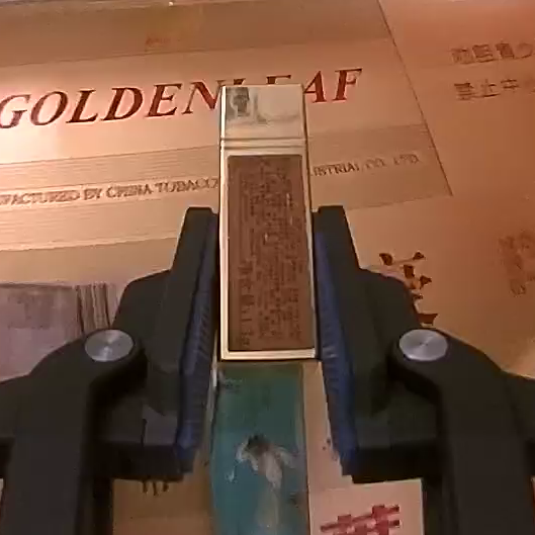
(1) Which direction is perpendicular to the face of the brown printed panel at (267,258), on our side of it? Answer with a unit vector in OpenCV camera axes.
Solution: x=0.02, y=-0.25, z=-0.97
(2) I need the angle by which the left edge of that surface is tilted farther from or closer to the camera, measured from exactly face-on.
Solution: 1° closer to the camera
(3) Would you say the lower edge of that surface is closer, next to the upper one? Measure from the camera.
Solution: yes
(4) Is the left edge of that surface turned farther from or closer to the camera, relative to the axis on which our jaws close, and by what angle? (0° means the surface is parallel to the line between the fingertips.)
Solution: 1° closer to the camera
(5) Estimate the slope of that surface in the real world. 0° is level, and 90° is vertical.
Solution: 6°
